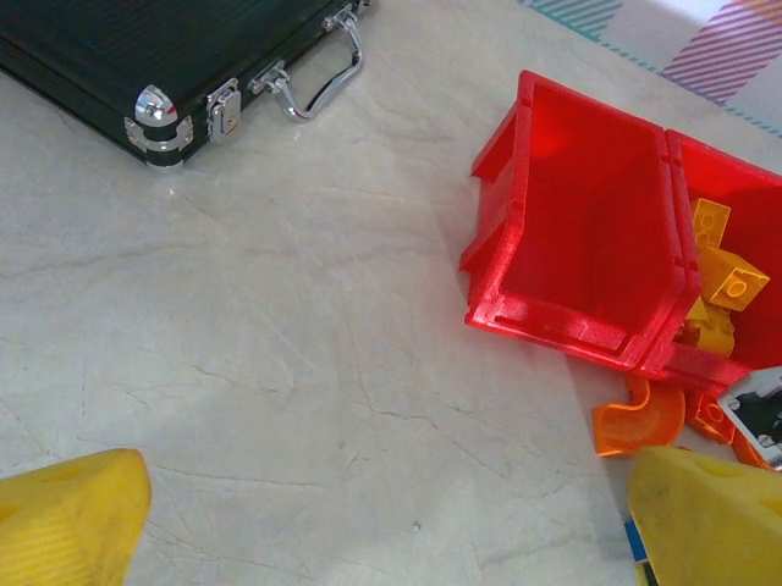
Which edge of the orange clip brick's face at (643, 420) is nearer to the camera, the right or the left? Left.
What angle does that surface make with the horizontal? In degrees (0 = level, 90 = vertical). 12°.
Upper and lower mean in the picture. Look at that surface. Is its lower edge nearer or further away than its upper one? Nearer.
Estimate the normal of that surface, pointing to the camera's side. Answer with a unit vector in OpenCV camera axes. (0.10, -0.50, -0.86)
